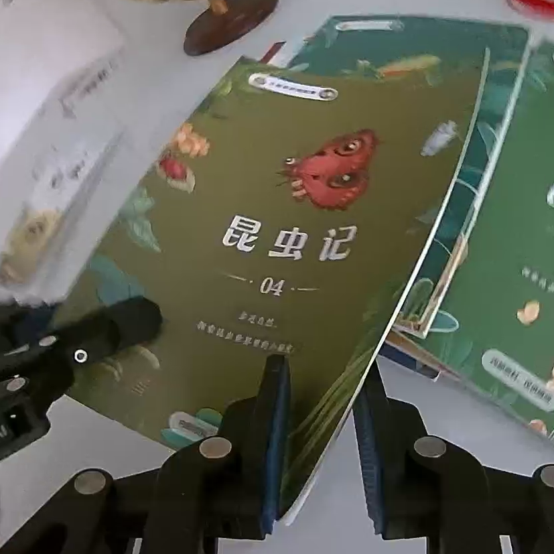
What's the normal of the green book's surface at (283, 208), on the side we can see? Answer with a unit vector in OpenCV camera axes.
[-0.23, -0.43, -0.87]

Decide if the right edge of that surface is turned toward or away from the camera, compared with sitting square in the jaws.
Toward the camera.

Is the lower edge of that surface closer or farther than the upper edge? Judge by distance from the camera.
Closer.

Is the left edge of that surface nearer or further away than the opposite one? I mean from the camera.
Further away.

